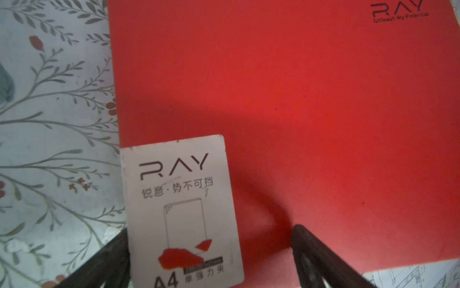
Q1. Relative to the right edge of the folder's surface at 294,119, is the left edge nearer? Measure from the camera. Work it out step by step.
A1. Normal (right, down, forward): x=0.17, y=-0.06, z=-0.98
Result: yes

